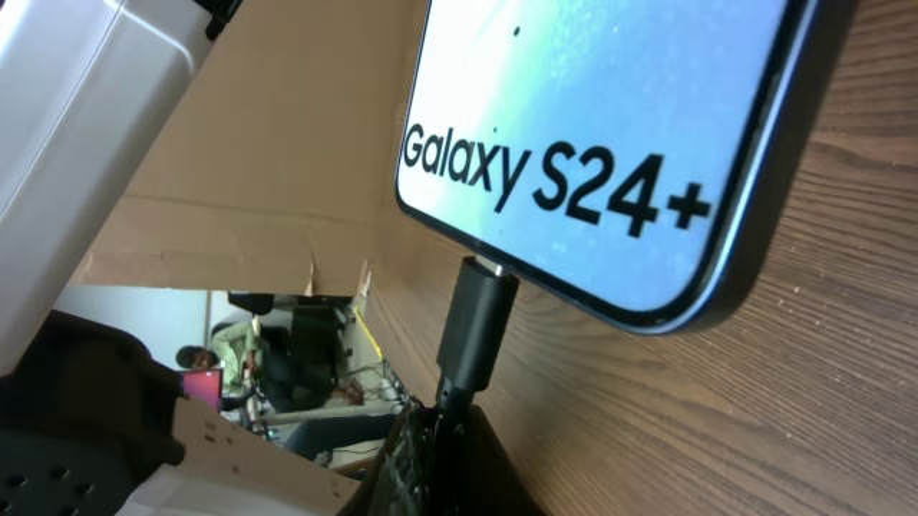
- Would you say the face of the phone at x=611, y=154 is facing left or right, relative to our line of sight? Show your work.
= Normal (right, down, forward): [-0.81, -0.11, -0.57]
Result: Left.
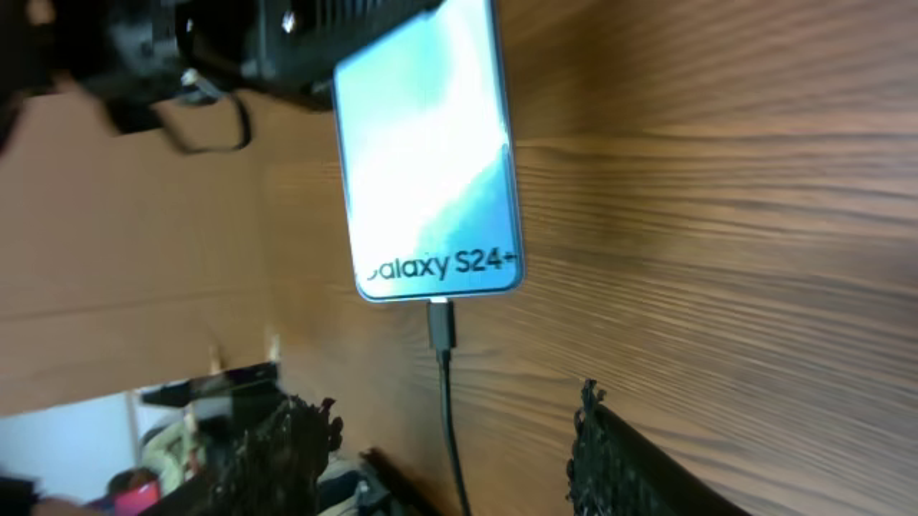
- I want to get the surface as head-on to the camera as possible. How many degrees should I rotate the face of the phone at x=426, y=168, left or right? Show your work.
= Normal (right, down, forward): [-0.34, 0.11, -0.93]
Result: Turn it 24° right.
